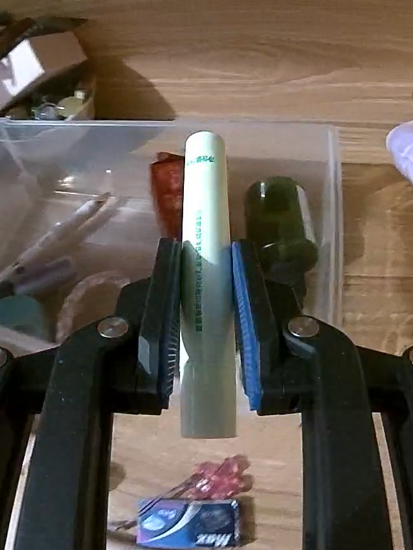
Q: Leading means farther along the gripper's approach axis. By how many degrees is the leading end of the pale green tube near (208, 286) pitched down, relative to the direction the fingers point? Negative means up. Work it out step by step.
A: Ends: upper (206, 131); lower (209, 438)
Axis, lower to upper (right, down, forward): (-0.01, -0.94, 0.34)
Fingers: (-0.01, -0.53, 0.85)
Result: -38
